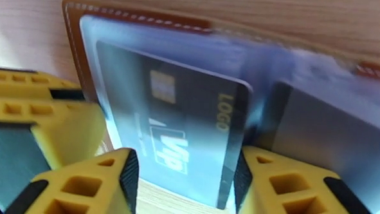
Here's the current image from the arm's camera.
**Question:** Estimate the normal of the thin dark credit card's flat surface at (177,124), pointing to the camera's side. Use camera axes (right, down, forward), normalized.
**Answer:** [-0.43, 0.61, -0.66]

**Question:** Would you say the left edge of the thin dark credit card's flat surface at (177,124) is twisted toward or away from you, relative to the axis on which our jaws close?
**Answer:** Away from me.

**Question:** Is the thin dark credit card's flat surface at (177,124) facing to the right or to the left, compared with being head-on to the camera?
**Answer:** To the left.

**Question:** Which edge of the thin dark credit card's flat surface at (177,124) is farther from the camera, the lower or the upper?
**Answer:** The lower edge.

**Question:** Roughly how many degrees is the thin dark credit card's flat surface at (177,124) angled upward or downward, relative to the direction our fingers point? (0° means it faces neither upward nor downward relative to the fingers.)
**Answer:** Upward by 2°.

